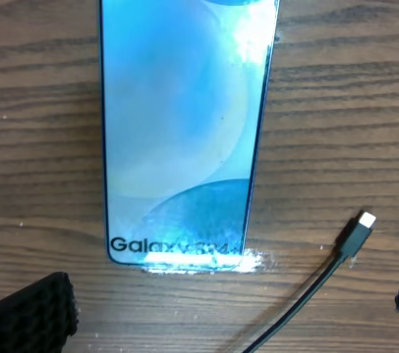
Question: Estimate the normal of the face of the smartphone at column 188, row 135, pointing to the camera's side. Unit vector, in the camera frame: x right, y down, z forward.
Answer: (-0.01, 0.37, -0.93)

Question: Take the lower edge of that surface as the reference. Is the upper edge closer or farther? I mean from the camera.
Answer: Closer

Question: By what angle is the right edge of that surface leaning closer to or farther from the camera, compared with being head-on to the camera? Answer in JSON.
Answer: {"direction": "closer", "degrees": 3}

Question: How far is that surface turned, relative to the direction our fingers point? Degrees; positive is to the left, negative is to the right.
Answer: -4

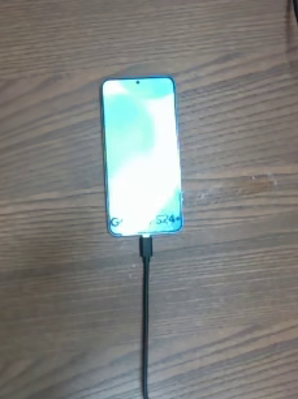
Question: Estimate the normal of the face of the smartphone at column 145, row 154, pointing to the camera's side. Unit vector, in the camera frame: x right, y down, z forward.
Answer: (0.11, -0.06, -0.99)

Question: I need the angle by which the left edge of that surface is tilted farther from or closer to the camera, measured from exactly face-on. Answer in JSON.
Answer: {"direction": "closer", "degrees": 6}

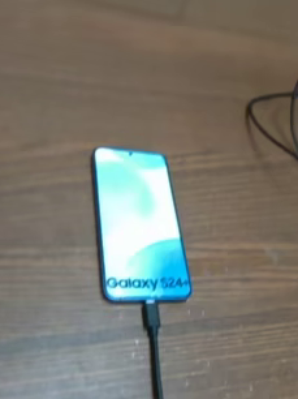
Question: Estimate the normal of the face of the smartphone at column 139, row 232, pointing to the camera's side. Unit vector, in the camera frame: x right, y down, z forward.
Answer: (0.29, -0.58, -0.76)

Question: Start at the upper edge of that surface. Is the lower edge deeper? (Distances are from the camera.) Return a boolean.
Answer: False

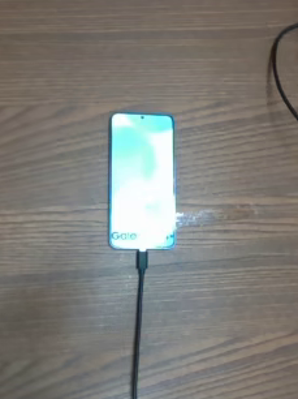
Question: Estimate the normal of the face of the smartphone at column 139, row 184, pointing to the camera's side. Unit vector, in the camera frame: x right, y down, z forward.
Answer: (0.14, -0.19, -0.97)

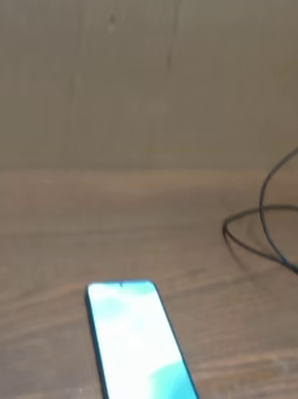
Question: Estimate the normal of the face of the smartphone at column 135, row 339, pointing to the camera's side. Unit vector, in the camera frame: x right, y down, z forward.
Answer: (0.18, -0.83, -0.52)

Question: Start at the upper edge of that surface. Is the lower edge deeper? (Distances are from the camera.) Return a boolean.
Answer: False

